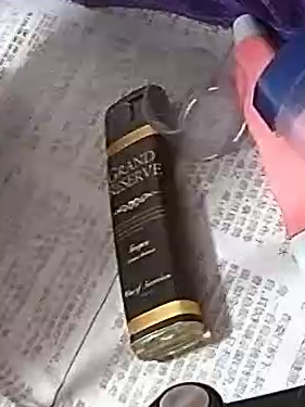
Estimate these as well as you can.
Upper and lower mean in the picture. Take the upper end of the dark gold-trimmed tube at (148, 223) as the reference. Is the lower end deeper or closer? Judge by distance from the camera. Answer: Closer
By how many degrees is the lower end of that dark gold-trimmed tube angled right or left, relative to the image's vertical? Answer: Right by 7°
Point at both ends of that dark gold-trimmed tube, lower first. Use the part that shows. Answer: (170, 360) and (138, 85)
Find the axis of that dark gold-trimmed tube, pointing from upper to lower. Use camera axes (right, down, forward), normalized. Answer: (0.07, 0.85, -0.53)
